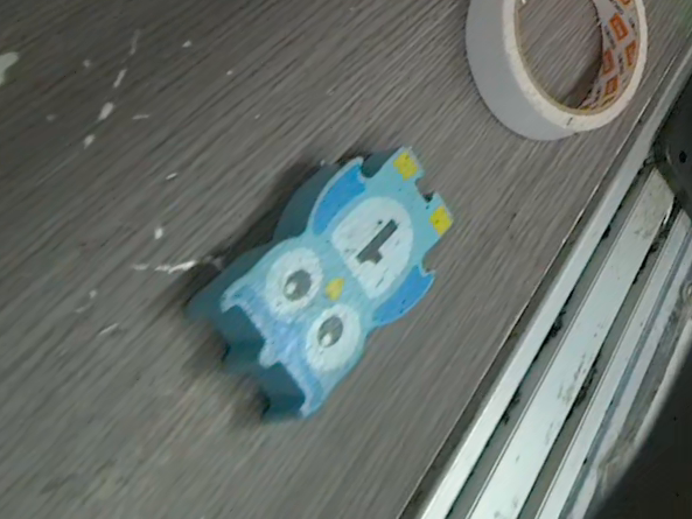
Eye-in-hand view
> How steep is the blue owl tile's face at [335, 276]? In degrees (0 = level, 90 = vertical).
1 degree
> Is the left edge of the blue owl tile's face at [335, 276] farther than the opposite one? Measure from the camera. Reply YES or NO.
NO
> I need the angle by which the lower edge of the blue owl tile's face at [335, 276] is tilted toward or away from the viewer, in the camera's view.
3 degrees toward
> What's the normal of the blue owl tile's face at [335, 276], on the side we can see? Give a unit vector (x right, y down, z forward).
x=0.53, y=-0.05, z=-0.85
